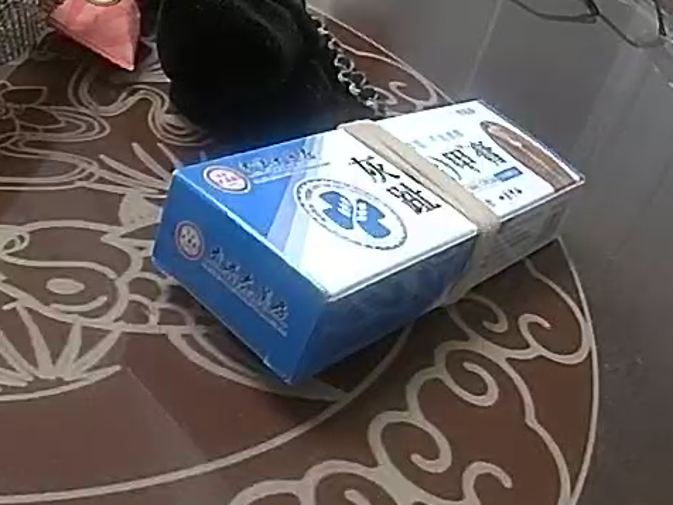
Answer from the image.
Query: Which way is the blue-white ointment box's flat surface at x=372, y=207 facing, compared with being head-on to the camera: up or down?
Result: up
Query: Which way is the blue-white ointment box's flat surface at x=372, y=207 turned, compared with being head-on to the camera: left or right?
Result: right
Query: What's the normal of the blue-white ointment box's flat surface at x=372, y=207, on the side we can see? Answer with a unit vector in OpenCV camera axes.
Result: (0.38, -0.77, -0.51)
